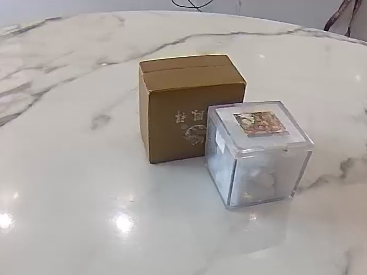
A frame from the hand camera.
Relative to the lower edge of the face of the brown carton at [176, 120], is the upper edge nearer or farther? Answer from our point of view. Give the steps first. Normal (right, down, forward): (0.17, 0.59, -0.79)
Result: nearer
